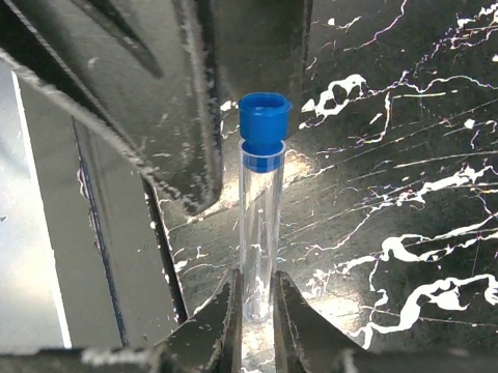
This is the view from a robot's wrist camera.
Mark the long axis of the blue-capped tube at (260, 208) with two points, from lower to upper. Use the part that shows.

(258, 320) and (263, 93)

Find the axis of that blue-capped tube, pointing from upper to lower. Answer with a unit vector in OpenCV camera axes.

x=0.00, y=0.75, z=0.66

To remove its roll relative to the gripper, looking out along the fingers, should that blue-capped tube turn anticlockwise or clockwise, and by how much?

turn it 2° anticlockwise

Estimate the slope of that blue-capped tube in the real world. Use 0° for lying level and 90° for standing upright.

48°

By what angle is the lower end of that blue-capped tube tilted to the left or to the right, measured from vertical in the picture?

1° to the left

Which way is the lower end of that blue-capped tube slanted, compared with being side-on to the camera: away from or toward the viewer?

away from the viewer

